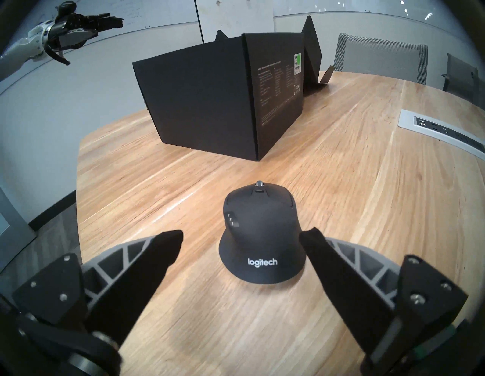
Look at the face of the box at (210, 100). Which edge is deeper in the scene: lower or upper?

lower

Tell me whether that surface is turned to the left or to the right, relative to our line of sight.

left

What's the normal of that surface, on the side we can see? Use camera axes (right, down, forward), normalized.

x=-0.51, y=0.62, z=-0.60

